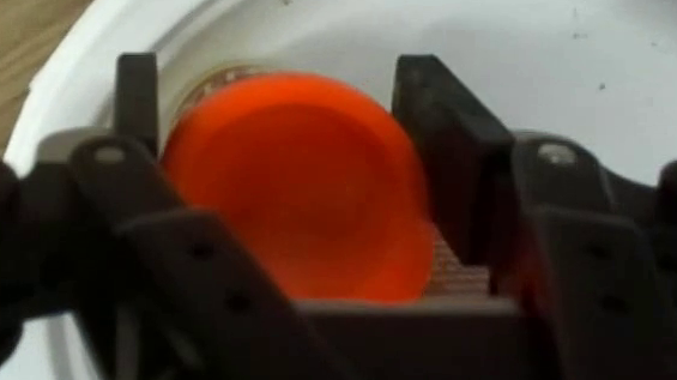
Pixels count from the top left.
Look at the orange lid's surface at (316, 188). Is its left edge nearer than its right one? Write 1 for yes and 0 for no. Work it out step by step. Normal (right, down, forward): (0.16, 0.30, -0.94)
Result: 1
